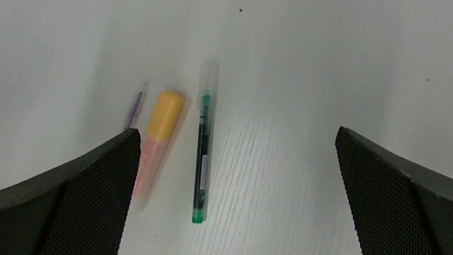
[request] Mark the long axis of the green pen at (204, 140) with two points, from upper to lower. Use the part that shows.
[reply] (209, 62) and (199, 223)
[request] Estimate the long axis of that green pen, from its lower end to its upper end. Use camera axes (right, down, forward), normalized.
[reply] (0.05, -1.00, 0.07)
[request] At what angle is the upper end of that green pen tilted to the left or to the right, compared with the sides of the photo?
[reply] 4° right.
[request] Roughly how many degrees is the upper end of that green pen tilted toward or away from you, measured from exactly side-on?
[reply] 2° away.
